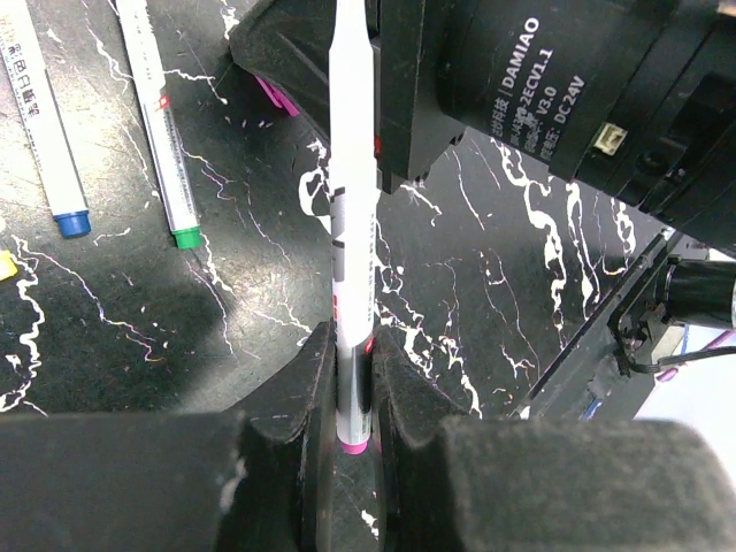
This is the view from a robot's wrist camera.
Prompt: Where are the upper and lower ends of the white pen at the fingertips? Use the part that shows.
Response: 354,0 and 352,453

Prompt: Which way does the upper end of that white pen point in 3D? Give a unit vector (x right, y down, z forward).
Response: (0.02, -0.85, -0.53)

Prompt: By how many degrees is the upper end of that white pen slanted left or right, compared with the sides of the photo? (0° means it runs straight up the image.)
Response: 0°.

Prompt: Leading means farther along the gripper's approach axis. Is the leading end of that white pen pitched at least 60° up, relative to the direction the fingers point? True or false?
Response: True.

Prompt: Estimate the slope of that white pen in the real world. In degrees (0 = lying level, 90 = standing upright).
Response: 22°.

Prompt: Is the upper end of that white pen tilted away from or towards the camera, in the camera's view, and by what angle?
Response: Towards by 35°.

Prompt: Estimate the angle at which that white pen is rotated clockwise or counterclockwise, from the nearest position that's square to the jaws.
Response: Clockwise by 1°.

